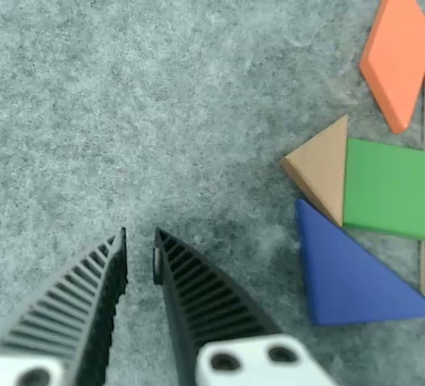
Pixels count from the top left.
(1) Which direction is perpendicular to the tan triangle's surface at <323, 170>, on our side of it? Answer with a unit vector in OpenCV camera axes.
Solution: x=0.11, y=-0.23, z=-0.97
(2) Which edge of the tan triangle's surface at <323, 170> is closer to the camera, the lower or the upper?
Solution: Lower
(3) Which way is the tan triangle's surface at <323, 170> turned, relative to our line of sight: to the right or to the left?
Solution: Right
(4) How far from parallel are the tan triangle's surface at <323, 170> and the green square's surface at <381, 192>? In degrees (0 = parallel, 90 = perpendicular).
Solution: 1°
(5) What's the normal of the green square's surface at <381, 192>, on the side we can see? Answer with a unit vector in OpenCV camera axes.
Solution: x=0.11, y=-0.22, z=-0.97
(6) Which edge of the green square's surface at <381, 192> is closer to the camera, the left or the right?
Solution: Left
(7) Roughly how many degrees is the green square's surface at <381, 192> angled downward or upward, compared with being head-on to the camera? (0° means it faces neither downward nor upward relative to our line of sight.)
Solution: 14° up
